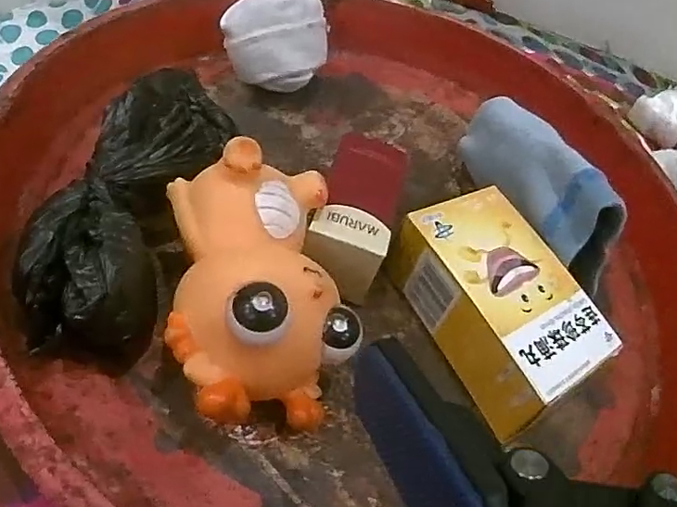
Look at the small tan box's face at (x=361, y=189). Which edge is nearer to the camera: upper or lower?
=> lower
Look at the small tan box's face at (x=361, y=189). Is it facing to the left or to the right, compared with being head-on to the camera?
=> right
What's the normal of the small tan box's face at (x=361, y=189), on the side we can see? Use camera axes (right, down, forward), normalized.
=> [0.27, -0.64, -0.72]
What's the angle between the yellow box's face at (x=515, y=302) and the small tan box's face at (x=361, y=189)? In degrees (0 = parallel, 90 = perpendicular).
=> 1°
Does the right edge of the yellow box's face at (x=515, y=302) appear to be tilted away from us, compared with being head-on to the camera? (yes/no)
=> yes
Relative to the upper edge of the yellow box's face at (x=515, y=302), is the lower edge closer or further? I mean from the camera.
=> closer
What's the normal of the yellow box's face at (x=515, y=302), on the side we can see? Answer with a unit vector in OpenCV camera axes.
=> [0.25, -0.65, -0.72]
